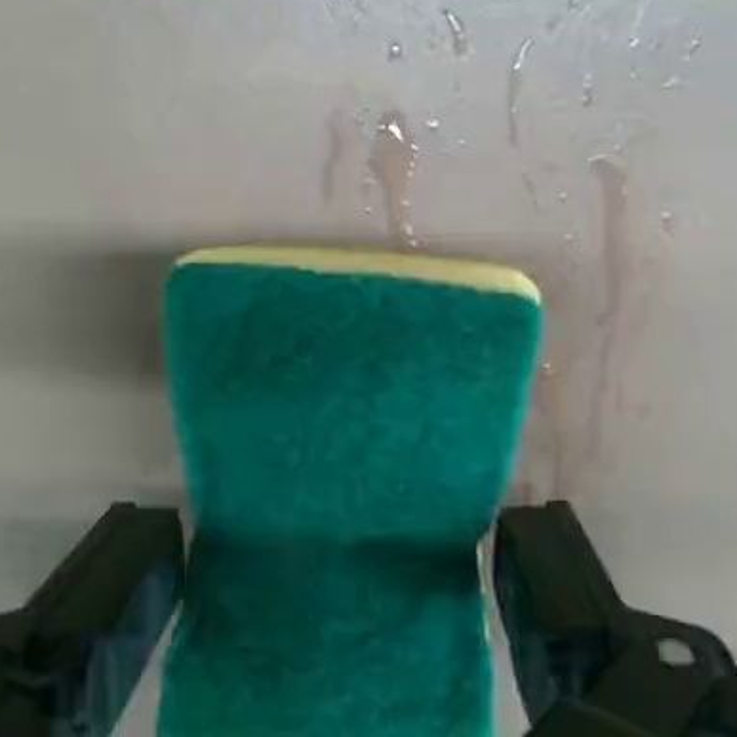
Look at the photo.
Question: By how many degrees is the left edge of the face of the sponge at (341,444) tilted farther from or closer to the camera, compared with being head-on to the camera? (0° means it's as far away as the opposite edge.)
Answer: farther by 3 degrees

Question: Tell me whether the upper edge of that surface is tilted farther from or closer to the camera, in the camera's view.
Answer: closer

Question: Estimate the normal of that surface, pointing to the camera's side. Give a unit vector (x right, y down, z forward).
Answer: x=-0.02, y=0.33, z=-0.94

